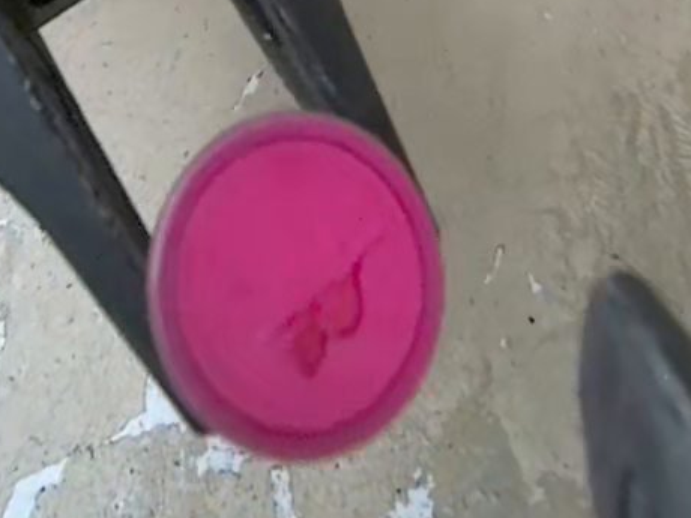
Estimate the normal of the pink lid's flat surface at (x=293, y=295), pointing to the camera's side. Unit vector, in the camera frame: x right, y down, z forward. x=0.08, y=-0.04, z=-1.00
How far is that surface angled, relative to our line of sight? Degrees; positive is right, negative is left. 2
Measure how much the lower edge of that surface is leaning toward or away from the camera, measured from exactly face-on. toward the camera by 1°
